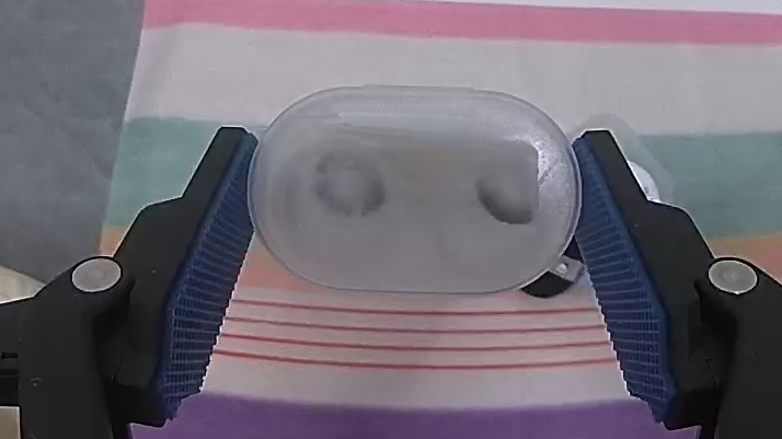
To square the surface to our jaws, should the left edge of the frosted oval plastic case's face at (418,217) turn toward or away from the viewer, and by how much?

Turn it 2 degrees toward the viewer.

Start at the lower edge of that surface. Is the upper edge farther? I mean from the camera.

No.

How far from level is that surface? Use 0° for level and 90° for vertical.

35 degrees.

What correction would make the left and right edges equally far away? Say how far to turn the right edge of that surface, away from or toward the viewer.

0 degrees.

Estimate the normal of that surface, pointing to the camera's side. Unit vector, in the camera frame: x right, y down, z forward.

(-0.04, 0.33, -0.94)

